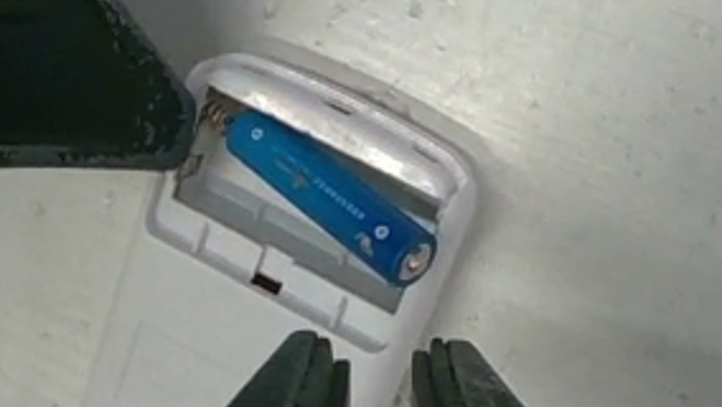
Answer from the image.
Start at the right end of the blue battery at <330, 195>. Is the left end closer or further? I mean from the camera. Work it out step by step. Ends: left <234, 117>; right <425, 272>
Axis, right to left (right, down, forward): x=-0.75, y=-0.60, z=0.28
Result: further
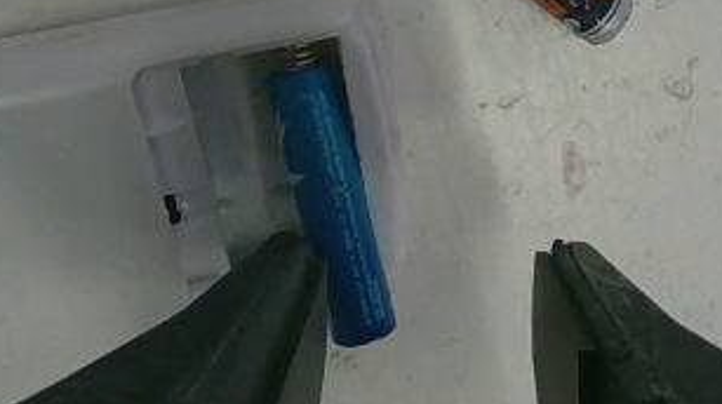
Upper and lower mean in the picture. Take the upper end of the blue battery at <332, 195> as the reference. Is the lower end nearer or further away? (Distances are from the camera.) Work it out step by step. Ends: lower <373, 341>; upper <292, 51>
Axis, upper to lower (right, down, forward): x=0.25, y=0.92, z=0.31
Result: further away
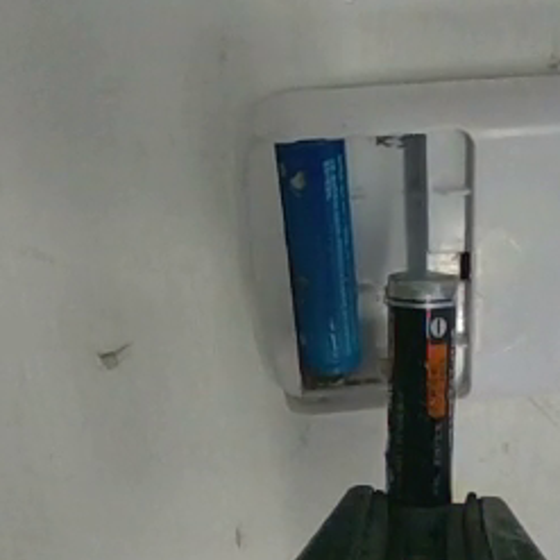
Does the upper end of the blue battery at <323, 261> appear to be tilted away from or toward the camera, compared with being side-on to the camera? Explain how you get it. Ends: upper <311, 141>; lower <334, 377>
Axis, lower to upper (right, down, forward): x=-0.11, y=-0.85, z=-0.52
Result: toward
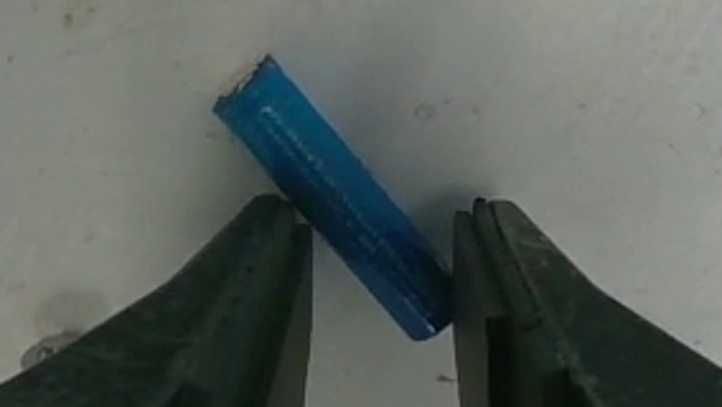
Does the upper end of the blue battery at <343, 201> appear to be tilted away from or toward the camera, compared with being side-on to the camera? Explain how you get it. Ends: upper <238, 79>; lower <449, 324>
Axis, lower to upper (right, down, forward): x=-0.63, y=-0.73, z=-0.25
Result: toward
